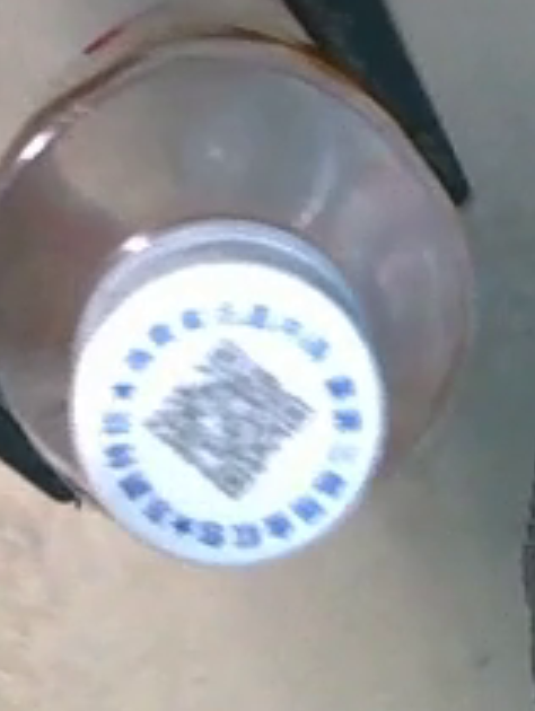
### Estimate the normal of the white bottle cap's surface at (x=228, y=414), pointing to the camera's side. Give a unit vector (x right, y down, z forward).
x=0.05, y=0.29, z=-0.96

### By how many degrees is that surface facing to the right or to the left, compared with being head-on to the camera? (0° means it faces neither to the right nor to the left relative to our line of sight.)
Right by 1 degree.

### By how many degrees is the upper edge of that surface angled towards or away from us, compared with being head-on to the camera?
Towards by 19 degrees.

